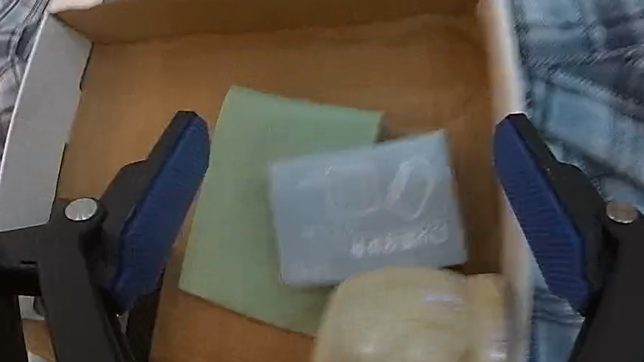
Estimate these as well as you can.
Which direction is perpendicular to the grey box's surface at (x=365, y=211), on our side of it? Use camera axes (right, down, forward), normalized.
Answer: (-0.25, -0.04, -0.97)
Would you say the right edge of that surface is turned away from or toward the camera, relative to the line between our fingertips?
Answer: Toward the camera.
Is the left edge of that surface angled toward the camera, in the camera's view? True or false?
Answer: False.
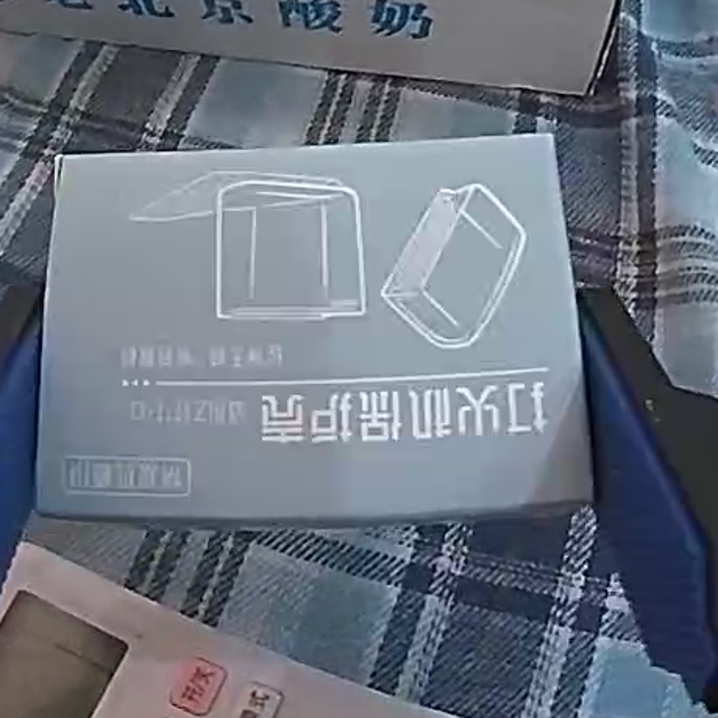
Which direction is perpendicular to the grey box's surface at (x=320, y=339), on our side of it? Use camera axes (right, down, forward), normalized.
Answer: (0.01, -0.23, -0.97)
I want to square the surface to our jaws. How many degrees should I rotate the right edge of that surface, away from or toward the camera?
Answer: Turn it 3 deg away from the camera.
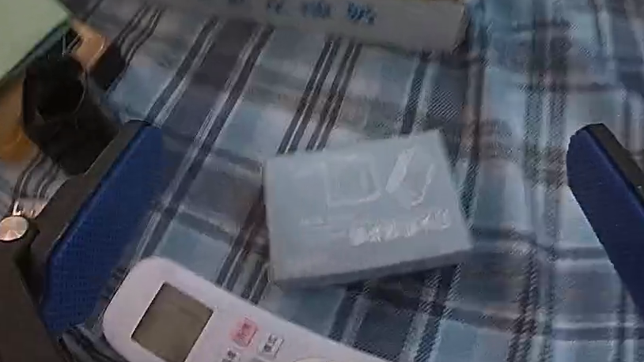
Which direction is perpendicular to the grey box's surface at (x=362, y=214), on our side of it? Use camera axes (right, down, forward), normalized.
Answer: (-0.08, -0.39, -0.92)
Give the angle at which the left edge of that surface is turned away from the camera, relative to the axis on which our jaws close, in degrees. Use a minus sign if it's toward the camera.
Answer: 1
